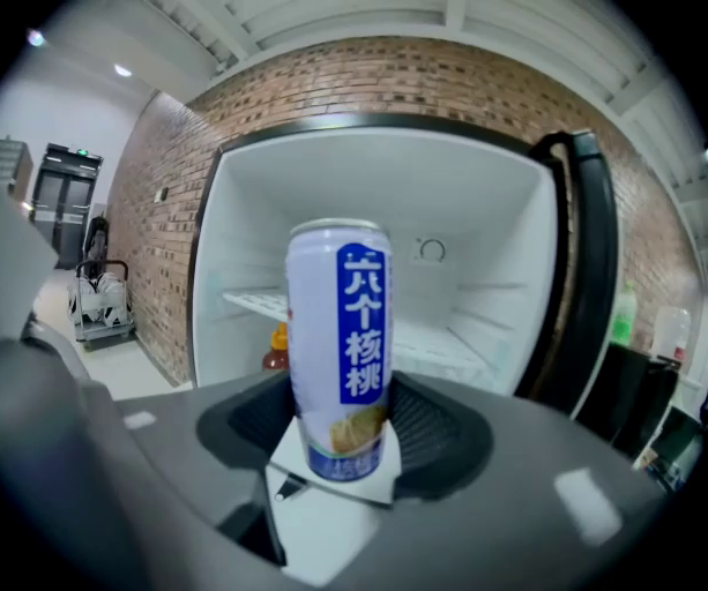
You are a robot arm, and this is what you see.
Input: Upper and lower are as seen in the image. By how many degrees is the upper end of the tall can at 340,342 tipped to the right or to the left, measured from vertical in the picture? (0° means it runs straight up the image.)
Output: 1 degree right
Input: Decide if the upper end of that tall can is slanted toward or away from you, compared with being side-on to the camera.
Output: toward
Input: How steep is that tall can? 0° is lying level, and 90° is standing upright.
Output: 79 degrees
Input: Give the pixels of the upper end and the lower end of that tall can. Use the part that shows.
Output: 342,218 and 337,480
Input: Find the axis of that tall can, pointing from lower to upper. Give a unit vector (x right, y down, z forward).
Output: [0.02, -1.00, -0.08]
